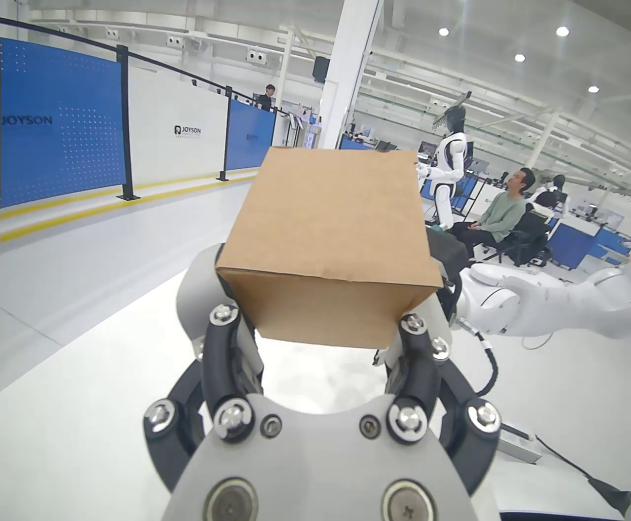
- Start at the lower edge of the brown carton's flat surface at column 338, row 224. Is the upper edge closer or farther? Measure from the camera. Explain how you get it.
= Normal (right, down, forward): [-0.02, -0.59, -0.81]
Result: farther
